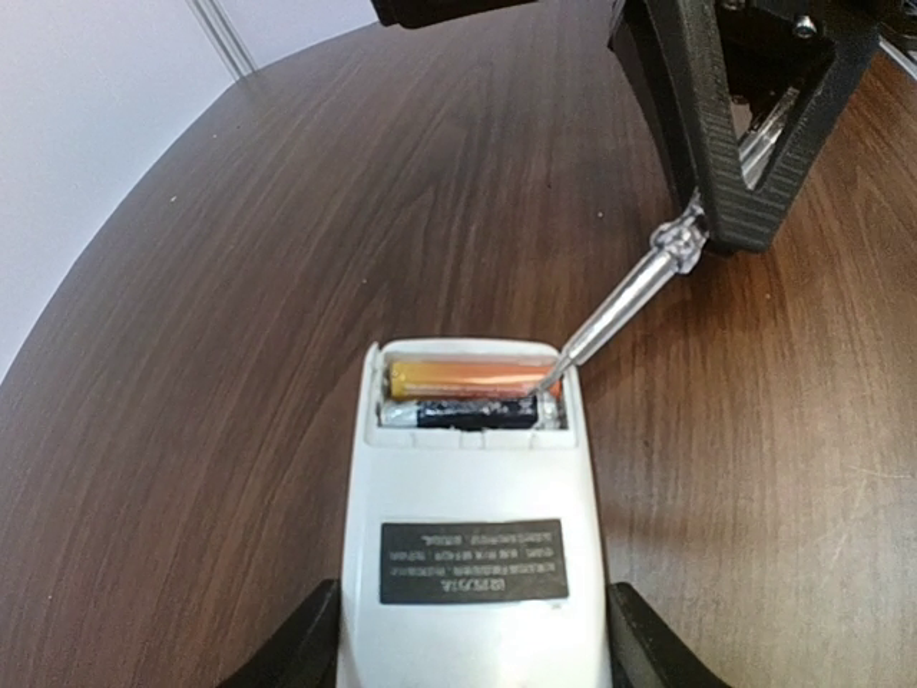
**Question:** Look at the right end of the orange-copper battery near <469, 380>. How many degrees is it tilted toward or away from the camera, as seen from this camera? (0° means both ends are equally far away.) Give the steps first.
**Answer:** Ends: right <549, 381>; left <389, 379>
Axis, left to right (right, down, forward): (1.00, 0.01, 0.00)
Result: 1 deg away from the camera

